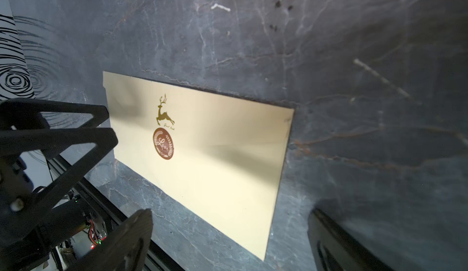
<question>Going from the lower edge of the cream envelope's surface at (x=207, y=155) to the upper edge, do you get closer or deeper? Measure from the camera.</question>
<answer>Closer</answer>
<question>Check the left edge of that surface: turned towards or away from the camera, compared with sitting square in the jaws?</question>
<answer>Away</answer>
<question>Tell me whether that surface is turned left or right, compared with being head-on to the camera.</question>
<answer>Left</answer>
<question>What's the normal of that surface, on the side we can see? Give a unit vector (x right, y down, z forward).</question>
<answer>x=-0.51, y=0.28, z=-0.81</answer>
